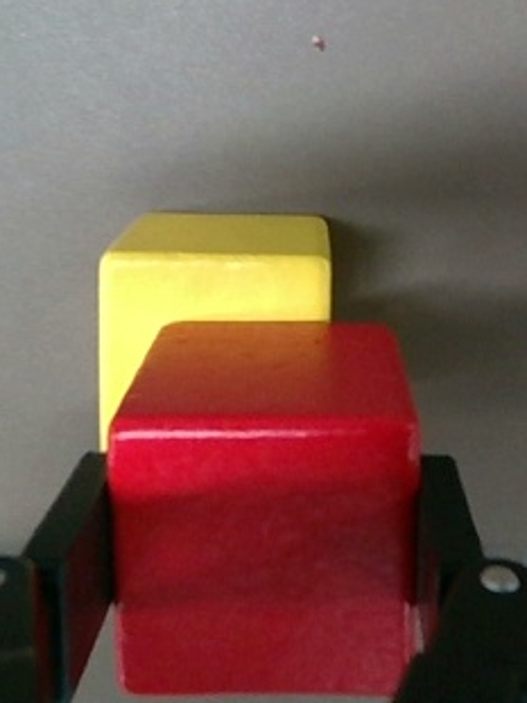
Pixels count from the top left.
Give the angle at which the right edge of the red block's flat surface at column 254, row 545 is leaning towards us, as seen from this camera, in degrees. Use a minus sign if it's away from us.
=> 4
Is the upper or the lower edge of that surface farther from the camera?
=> lower
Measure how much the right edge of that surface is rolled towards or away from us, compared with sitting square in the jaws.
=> 0°
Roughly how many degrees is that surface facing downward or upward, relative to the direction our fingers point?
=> 3° down
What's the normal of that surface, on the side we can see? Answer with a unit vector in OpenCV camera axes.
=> (-0.06, 0.33, -0.94)
